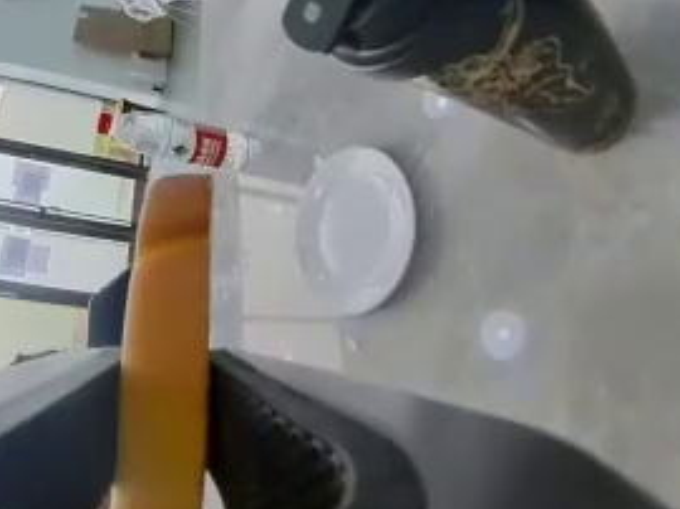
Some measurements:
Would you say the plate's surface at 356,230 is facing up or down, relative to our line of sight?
Up.
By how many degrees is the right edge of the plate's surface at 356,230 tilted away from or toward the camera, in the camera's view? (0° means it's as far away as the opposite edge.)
Toward by 46°.
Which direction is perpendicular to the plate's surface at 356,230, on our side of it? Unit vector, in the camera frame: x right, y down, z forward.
[-0.74, -0.08, -0.67]
